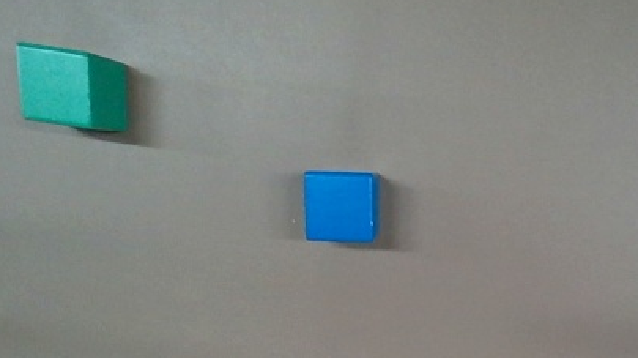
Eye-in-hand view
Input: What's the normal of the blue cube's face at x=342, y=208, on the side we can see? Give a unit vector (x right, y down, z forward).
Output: [-0.21, 0.06, -0.98]
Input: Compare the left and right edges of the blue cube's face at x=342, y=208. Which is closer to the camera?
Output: Right.
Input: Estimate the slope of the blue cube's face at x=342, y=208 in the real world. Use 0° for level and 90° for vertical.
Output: 2°.
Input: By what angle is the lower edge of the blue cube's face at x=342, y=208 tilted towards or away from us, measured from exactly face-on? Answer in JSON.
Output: {"direction": "away", "degrees": 6}
